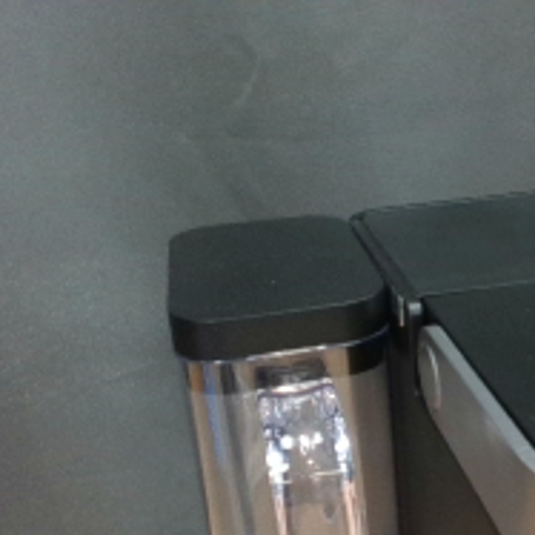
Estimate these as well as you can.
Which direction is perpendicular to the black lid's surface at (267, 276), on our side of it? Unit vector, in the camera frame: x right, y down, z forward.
[-0.12, -0.94, -0.32]

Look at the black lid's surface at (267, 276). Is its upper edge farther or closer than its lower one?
farther

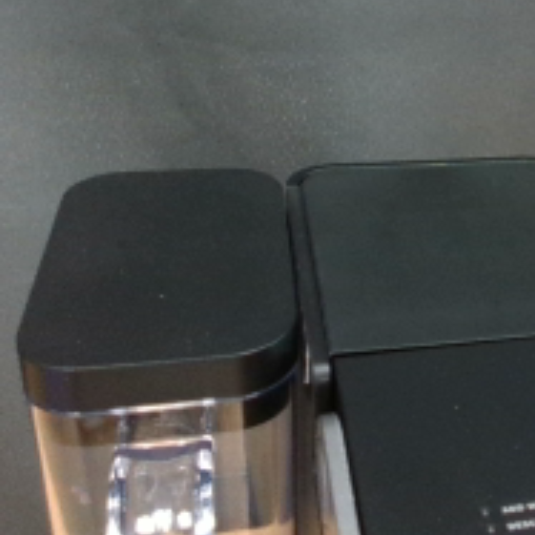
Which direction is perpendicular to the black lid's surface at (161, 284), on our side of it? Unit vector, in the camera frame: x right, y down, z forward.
[-0.04, -0.84, -0.54]

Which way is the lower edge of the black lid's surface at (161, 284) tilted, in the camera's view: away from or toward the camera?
toward the camera

